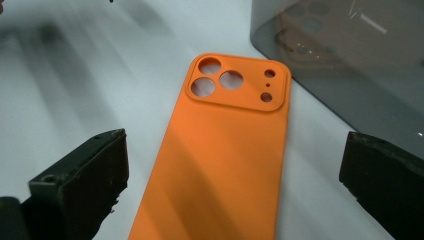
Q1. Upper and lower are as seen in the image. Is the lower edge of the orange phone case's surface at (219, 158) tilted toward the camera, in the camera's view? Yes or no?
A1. yes

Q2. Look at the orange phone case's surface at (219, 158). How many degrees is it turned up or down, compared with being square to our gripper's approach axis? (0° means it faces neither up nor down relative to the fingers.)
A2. 44 deg up

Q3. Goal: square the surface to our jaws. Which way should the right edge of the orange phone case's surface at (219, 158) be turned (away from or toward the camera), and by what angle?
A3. turn it 6 deg away from the camera

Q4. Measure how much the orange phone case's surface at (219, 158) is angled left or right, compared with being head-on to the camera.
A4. 3 deg left

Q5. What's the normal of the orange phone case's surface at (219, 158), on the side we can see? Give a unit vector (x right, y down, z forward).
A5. x=-0.09, y=-0.43, z=-0.90

